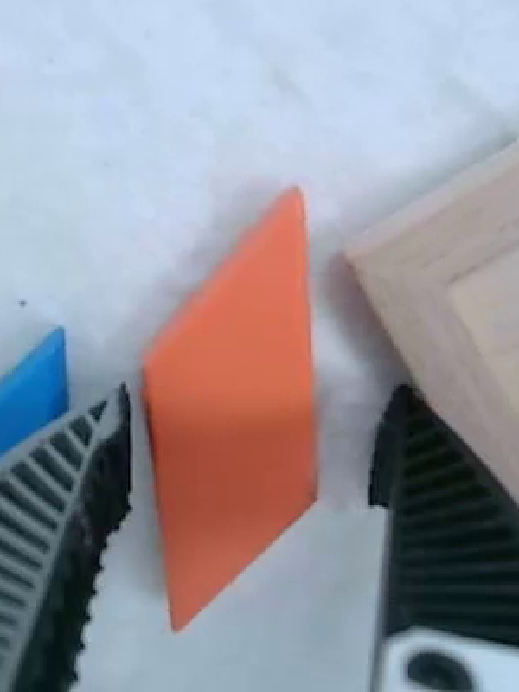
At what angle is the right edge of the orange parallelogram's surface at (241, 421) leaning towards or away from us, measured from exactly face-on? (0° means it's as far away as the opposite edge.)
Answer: away by 14 degrees
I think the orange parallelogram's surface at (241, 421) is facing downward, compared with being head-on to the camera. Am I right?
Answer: yes
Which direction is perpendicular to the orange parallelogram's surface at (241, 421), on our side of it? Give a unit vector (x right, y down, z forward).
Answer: [0.24, 0.37, -0.90]
